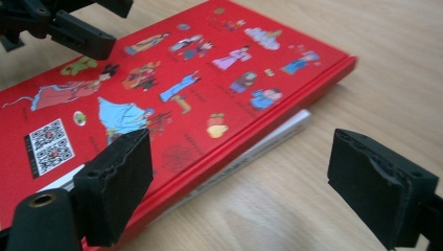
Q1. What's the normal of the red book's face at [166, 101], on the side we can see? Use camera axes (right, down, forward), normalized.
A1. [-0.08, -0.60, -0.79]

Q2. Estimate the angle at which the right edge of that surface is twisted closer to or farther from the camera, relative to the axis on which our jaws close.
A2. 5 degrees closer to the camera

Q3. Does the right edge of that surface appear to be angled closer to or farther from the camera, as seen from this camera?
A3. Closer to the camera

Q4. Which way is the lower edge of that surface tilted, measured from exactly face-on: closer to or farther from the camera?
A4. Closer to the camera

